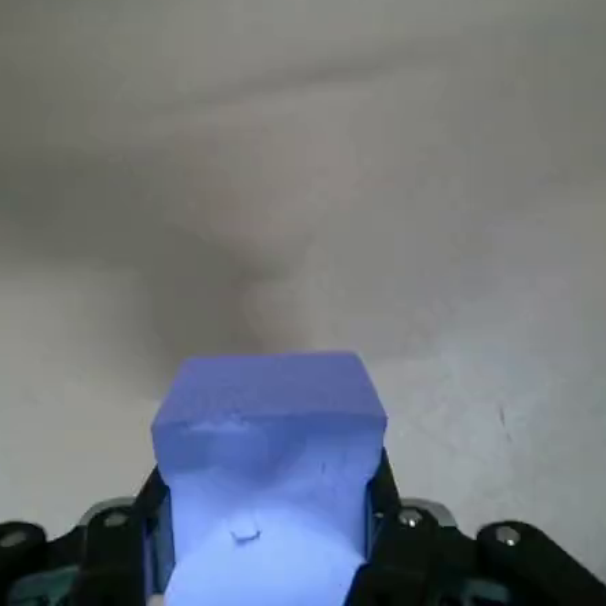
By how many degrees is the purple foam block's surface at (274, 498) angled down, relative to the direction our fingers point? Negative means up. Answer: 2
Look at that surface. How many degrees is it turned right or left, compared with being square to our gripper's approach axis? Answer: 4° right
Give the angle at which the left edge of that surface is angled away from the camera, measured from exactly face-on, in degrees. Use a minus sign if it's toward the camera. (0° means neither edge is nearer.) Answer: 0
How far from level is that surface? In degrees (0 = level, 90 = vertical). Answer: 2°
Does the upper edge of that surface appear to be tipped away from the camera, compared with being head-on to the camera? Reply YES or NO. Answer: NO
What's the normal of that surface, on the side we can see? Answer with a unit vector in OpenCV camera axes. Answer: x=0.05, y=0.20, z=-0.98
